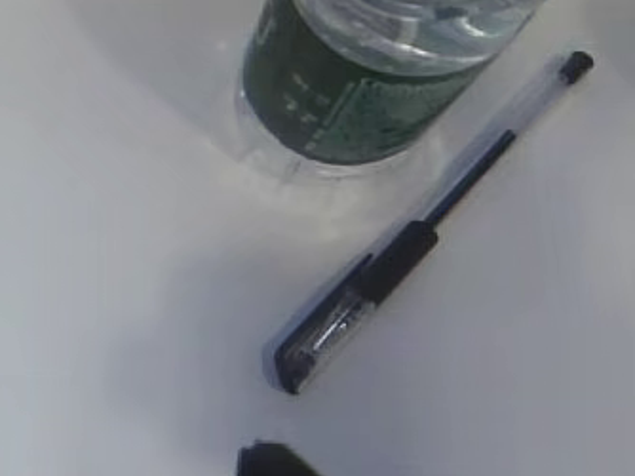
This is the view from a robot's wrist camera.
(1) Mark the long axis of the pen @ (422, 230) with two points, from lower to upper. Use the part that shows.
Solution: (280, 386) and (583, 51)
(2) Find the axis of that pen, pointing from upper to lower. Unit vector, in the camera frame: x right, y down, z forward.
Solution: (-0.60, 0.67, -0.44)
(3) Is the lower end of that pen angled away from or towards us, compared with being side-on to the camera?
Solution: towards us
